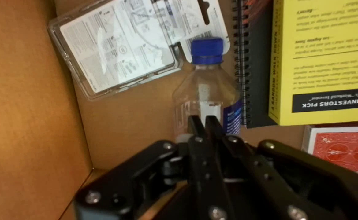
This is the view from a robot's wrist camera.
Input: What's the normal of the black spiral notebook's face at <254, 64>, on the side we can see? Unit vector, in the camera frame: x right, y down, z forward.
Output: x=-0.12, y=0.39, z=-0.91
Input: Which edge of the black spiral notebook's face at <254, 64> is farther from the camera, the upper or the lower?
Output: lower
